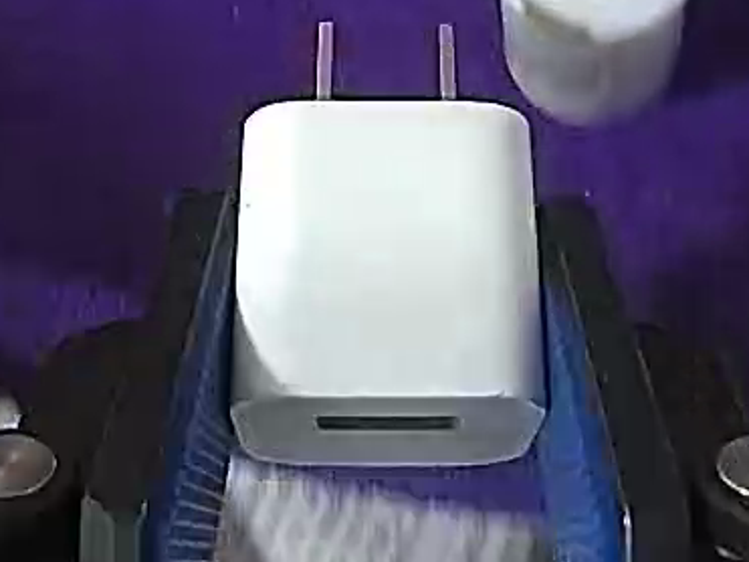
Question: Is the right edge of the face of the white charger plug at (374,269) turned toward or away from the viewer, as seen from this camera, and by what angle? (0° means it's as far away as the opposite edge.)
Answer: toward the viewer by 2°

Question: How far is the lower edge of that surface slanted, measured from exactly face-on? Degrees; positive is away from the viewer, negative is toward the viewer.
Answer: -16

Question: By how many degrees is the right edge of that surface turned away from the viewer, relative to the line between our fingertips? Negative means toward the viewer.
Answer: -2

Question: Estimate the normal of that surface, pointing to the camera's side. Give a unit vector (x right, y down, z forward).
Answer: x=-0.04, y=-0.27, z=-0.96

